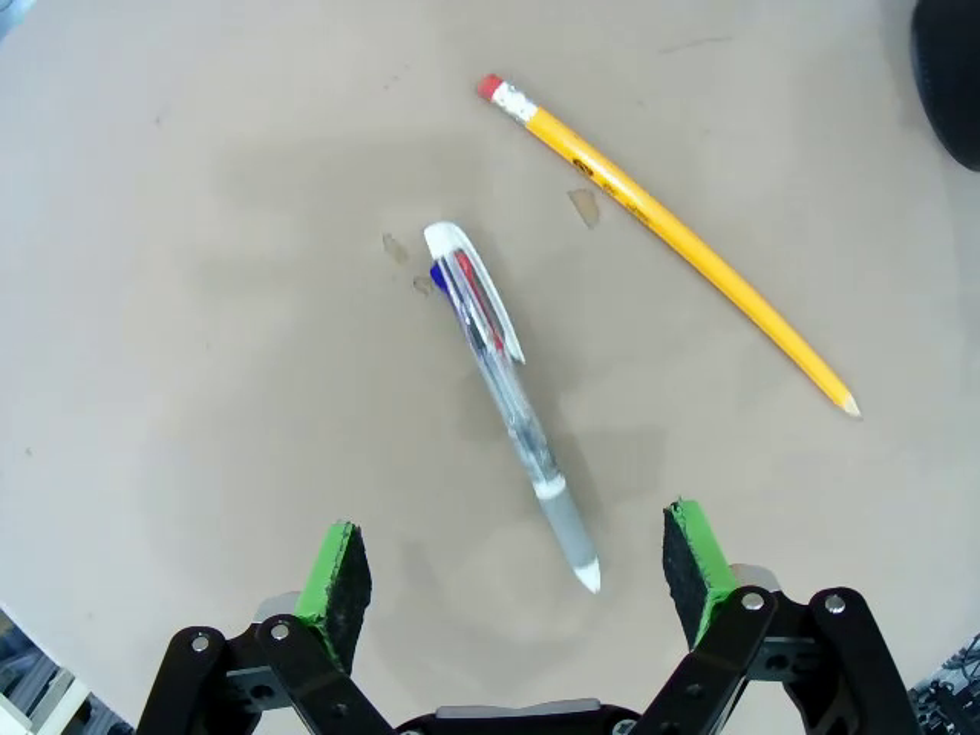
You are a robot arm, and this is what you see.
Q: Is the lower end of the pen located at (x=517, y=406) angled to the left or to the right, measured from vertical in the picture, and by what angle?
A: to the right by 22 degrees
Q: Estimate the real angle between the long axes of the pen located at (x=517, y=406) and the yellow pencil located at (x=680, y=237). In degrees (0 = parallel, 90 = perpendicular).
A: 32 degrees
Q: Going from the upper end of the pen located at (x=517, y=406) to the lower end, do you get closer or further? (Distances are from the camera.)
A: further
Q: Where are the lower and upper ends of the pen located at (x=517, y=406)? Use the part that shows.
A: (x=593, y=593) and (x=440, y=221)
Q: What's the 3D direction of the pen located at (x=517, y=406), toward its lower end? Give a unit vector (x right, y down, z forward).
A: [0.37, 0.88, 0.29]
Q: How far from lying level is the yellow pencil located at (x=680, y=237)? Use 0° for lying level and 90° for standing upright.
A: 1 degree
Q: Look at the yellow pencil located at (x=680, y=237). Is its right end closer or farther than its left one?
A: farther
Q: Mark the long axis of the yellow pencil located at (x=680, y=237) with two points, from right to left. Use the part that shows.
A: (x=858, y=417) and (x=481, y=81)
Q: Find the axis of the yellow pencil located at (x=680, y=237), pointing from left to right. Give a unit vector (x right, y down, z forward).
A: [0.81, 0.54, 0.23]
